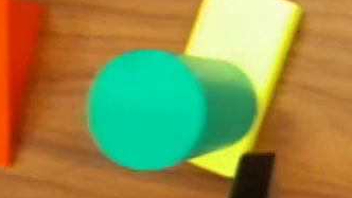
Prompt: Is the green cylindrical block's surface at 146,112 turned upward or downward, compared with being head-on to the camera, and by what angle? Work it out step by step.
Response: Normal (right, down, forward): x=-0.34, y=-0.07, z=-0.94
Result: up by 3°

